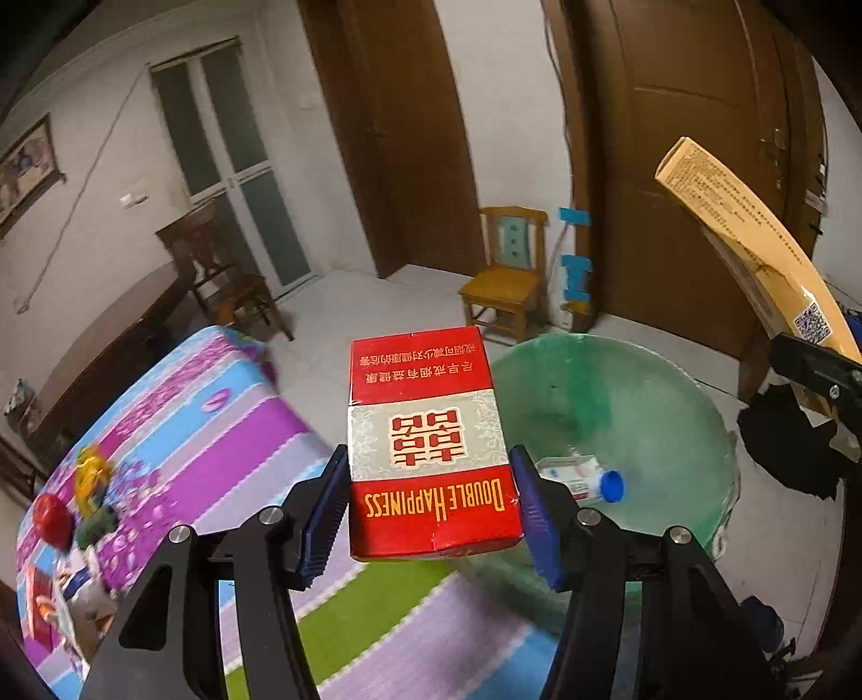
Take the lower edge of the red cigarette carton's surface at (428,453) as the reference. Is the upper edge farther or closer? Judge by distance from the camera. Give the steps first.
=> Normal (right, down, forward): x=-0.06, y=-0.60, z=-0.80
Result: farther
